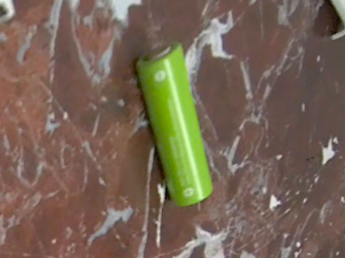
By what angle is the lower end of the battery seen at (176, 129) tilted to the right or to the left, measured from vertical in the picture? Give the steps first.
Ends: lower (193, 204); upper (159, 50)
Result: right by 13°
